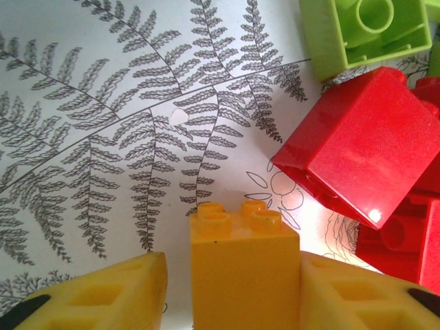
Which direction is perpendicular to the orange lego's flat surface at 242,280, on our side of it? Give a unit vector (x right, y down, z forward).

[0.12, 0.10, -0.99]

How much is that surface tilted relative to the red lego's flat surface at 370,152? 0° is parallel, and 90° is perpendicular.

3°.

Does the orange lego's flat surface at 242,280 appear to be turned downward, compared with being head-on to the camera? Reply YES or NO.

YES

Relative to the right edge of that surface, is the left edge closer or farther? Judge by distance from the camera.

Closer.

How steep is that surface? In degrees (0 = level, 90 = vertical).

2°.

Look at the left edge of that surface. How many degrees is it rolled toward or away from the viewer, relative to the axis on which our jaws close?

Toward the viewer by 8°.

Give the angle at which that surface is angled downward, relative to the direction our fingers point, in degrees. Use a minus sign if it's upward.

-20

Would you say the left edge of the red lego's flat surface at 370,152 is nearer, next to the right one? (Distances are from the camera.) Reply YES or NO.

YES

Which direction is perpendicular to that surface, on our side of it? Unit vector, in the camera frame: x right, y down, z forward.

[0.10, 0.06, -0.99]

